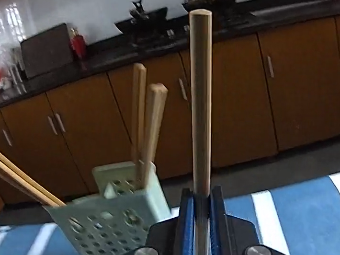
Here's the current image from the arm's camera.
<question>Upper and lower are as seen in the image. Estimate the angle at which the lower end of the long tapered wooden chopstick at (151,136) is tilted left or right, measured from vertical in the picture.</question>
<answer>Left by 9 degrees</answer>
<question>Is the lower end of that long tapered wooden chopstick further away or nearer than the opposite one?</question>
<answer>Further away</answer>
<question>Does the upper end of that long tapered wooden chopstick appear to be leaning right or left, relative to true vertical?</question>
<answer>Right</answer>
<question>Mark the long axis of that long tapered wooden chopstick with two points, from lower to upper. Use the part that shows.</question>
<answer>(143,189) and (159,83)</answer>
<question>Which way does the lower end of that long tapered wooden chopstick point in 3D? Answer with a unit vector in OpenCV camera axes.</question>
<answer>(-0.16, 0.76, 0.63)</answer>
